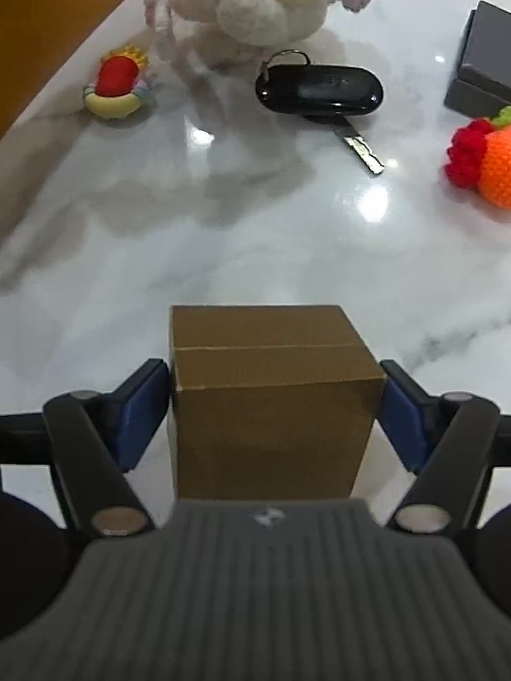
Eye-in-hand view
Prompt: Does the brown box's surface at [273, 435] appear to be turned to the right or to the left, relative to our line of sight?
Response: right

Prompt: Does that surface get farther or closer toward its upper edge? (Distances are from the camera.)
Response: closer

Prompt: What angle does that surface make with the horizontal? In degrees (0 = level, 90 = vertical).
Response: 48 degrees

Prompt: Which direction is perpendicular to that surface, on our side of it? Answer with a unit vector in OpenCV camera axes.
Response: x=0.12, y=0.53, z=-0.84

